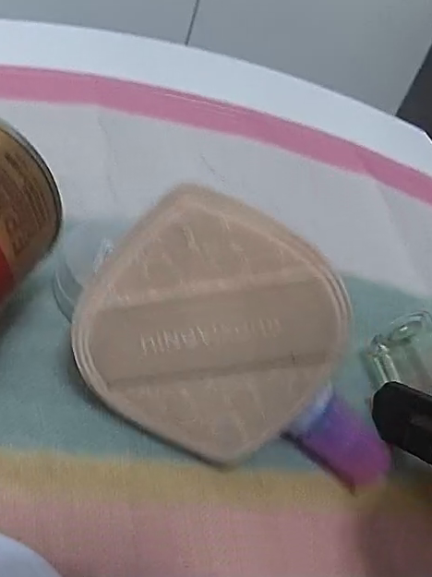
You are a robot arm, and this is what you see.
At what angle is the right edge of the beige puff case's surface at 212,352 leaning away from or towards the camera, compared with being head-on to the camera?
Away by 3 deg.
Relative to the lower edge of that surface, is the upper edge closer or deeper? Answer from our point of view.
Closer.
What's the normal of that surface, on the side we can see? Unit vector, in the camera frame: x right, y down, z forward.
x=0.07, y=0.28, z=-0.96
